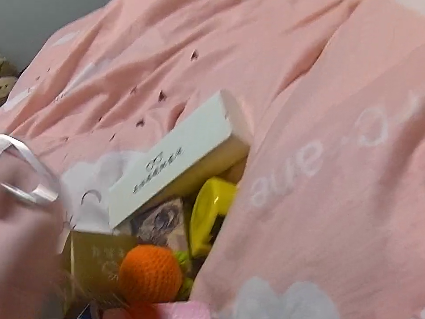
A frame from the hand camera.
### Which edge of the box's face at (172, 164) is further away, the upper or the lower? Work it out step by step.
Normal (right, down, forward): [-0.67, -0.35, -0.65]
Result: upper

